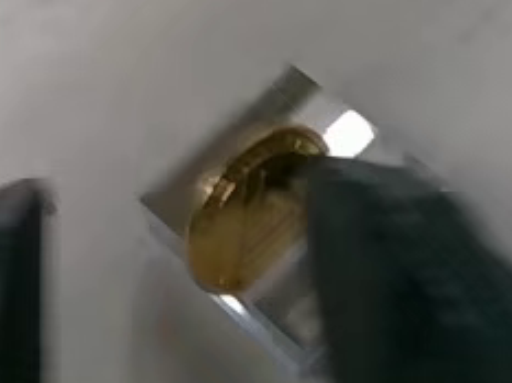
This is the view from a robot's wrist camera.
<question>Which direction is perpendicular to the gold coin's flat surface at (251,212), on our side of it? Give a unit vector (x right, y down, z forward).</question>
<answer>(0.65, 0.13, -0.75)</answer>
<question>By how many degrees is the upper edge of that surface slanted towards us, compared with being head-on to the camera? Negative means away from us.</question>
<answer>11</answer>
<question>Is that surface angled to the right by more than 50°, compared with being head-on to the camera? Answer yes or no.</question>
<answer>No.</answer>
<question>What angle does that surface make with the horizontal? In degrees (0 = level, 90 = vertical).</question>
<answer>50°.</answer>
